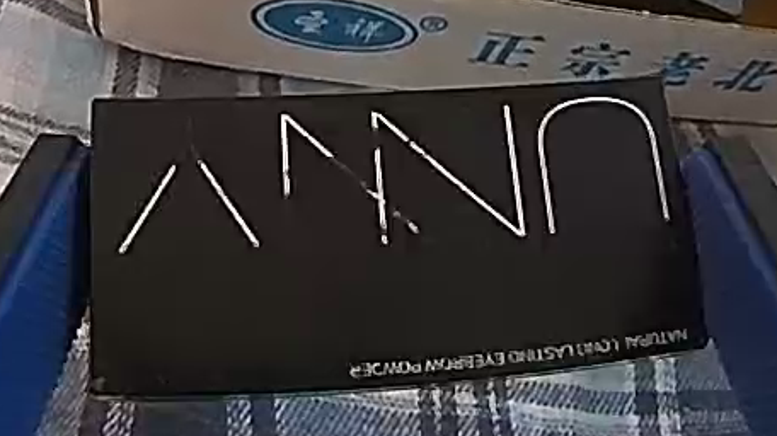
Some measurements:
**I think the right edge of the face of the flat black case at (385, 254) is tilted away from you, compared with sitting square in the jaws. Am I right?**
Yep

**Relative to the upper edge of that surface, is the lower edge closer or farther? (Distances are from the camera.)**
Closer

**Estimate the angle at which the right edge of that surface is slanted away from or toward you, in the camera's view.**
Away from me by 9°

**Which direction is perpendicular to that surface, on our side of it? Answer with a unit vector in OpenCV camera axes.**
[0.16, -0.22, -0.96]

